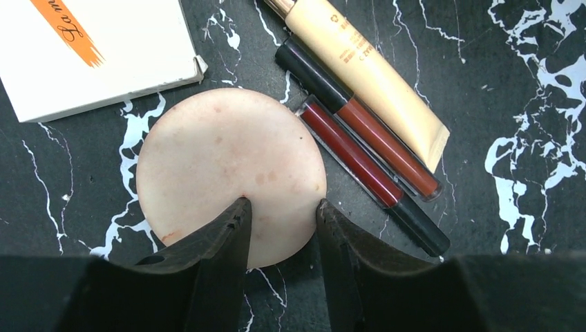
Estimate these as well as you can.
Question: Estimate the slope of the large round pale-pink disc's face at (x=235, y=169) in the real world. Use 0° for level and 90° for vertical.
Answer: 3 degrees

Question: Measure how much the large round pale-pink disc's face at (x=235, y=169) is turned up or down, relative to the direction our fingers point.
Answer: Up by 40 degrees

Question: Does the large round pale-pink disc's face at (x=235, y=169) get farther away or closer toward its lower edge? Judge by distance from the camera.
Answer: Farther away

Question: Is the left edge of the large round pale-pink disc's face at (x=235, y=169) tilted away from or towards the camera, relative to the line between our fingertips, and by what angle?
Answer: Towards by 2 degrees

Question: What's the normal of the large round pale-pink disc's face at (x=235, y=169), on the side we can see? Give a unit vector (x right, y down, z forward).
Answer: [0.05, 0.17, -0.98]

